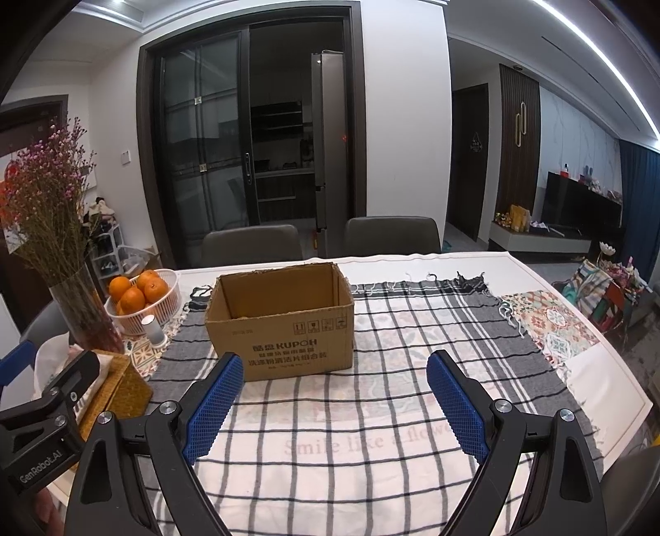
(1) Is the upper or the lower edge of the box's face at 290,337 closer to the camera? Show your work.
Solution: Normal (right, down, forward): x=0.18, y=0.46, z=-0.87
Result: upper
